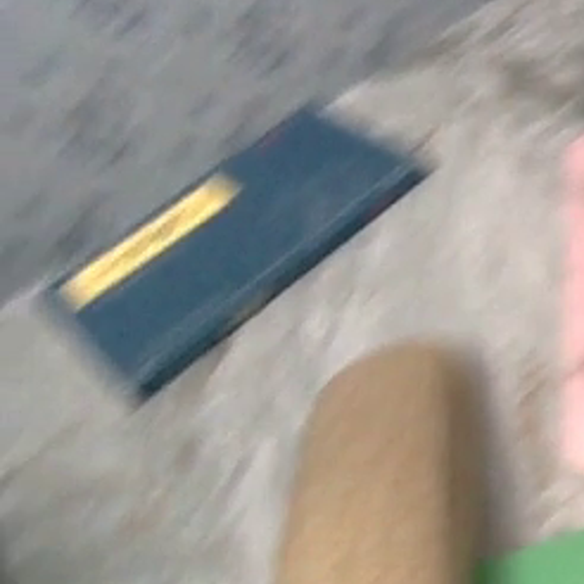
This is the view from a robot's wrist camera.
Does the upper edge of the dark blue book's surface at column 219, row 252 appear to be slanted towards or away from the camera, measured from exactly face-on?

Away from the camera.

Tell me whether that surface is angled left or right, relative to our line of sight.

Left.

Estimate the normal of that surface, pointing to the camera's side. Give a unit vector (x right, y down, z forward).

(-0.51, -0.64, -0.58)

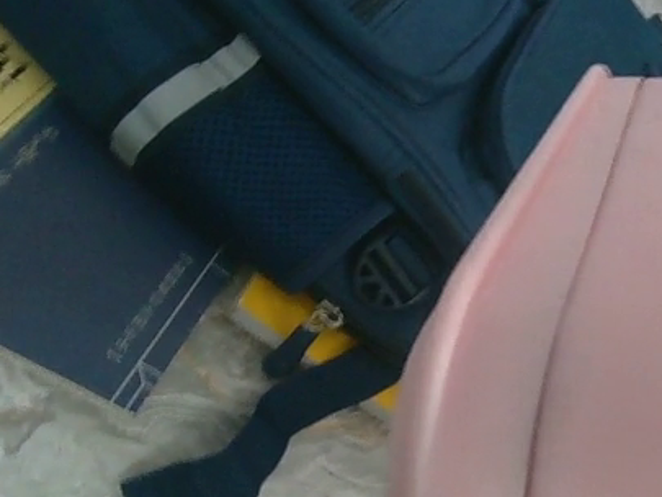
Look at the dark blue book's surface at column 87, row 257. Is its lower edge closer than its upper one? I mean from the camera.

Yep.

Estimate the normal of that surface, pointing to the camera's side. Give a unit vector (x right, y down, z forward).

(0.48, -0.24, -0.84)

